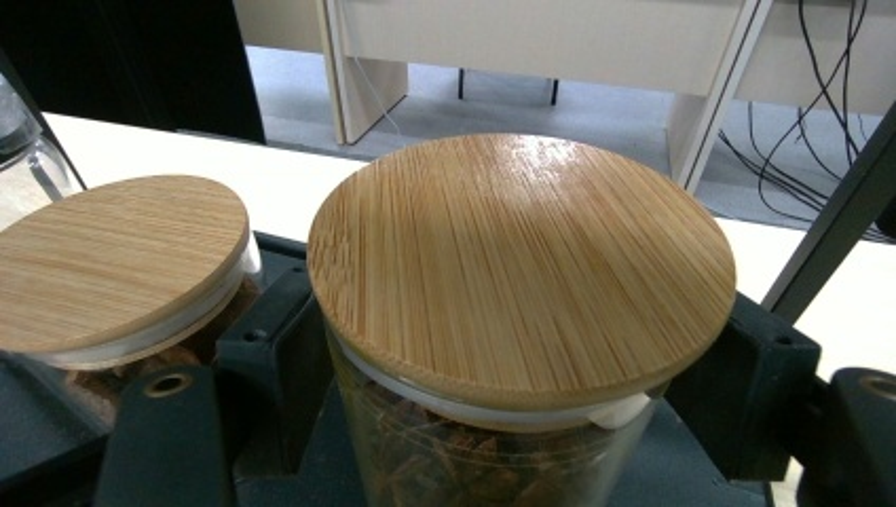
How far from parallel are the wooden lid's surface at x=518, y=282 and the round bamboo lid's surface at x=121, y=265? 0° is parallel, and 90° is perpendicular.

1°

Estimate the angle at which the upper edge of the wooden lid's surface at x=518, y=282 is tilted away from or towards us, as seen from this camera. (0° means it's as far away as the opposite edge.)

44° away

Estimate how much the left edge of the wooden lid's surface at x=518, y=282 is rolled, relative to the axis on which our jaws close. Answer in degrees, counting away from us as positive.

0

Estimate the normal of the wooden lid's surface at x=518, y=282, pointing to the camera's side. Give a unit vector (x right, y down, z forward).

[0.00, -0.74, -0.67]

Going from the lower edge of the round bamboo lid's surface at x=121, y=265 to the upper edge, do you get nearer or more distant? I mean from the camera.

more distant

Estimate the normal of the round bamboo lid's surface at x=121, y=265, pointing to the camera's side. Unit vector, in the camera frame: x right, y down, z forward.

[-0.01, -0.74, -0.67]

